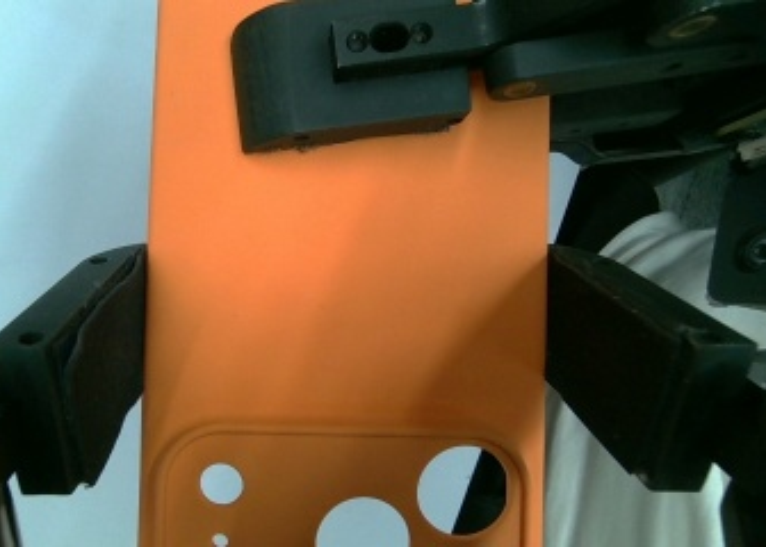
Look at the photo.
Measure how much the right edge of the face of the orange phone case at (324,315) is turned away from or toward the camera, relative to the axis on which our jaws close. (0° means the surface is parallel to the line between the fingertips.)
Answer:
Toward by 1°.
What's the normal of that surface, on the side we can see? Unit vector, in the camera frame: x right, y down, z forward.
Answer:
x=0.13, y=0.06, z=-0.99
